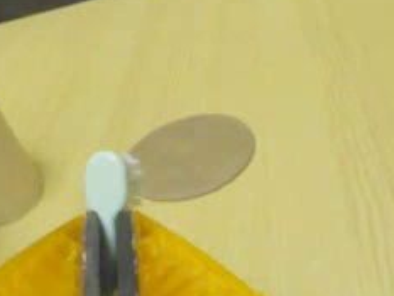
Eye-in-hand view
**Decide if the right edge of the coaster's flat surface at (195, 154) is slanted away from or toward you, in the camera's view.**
Toward me.

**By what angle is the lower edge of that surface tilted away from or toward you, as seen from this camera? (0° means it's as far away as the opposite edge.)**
49° toward me.

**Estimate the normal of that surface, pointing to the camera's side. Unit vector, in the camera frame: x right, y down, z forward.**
x=-0.30, y=-0.72, z=-0.62

